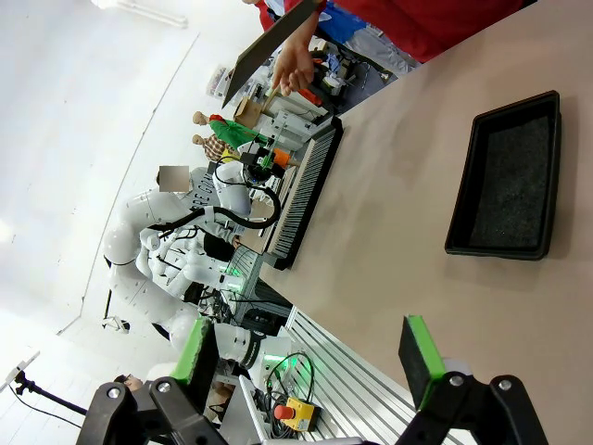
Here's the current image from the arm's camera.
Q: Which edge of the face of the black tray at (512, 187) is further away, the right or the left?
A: Left.
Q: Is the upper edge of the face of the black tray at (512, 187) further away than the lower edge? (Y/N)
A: Y
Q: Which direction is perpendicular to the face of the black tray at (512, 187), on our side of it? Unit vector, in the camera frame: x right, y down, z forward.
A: [-0.89, -0.37, -0.27]
